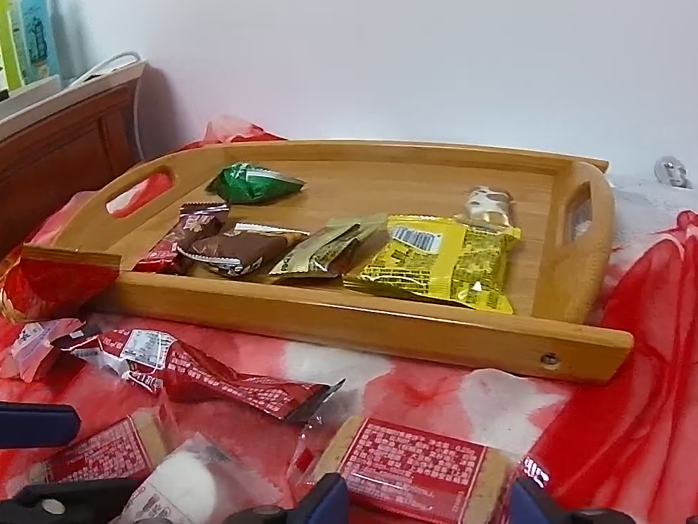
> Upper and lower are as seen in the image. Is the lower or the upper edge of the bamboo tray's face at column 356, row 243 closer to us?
lower
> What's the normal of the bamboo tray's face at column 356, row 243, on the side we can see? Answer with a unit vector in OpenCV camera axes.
x=-0.06, y=-0.91, z=-0.40
